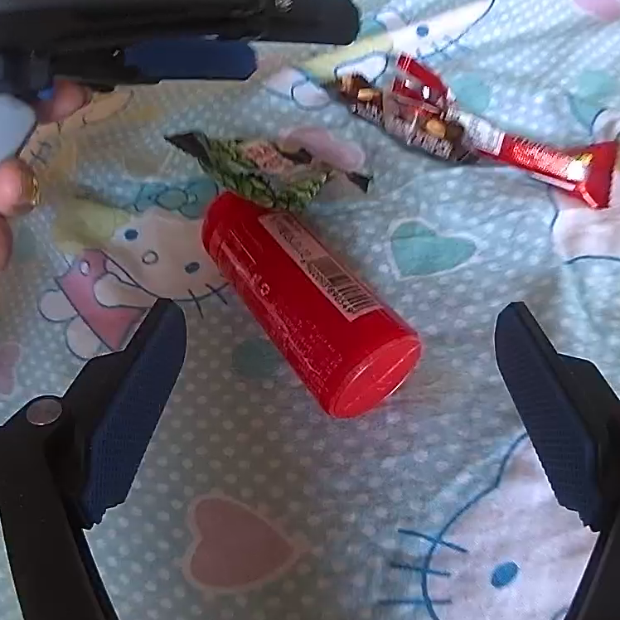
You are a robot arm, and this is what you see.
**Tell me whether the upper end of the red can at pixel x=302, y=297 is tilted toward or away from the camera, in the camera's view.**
Away

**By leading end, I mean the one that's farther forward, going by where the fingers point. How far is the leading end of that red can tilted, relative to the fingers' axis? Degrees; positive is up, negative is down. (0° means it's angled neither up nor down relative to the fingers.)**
19

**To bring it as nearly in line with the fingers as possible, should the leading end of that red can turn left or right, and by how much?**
Turn it right by 36°

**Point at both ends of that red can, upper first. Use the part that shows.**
x=219, y=195 and x=389, y=395

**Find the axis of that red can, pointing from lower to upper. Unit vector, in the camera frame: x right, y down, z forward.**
(-0.52, -0.63, 0.58)

